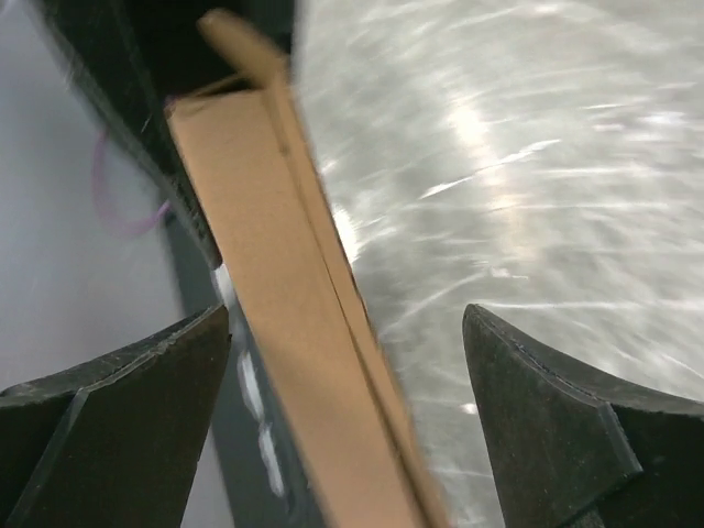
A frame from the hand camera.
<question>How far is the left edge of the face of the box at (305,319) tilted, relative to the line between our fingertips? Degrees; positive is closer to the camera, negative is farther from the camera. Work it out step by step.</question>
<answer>Normal (right, down, forward): x=0.07, y=0.11, z=-0.99
Line between the fingertips: x=1.00, y=0.00, z=-0.03
Result: 6</answer>
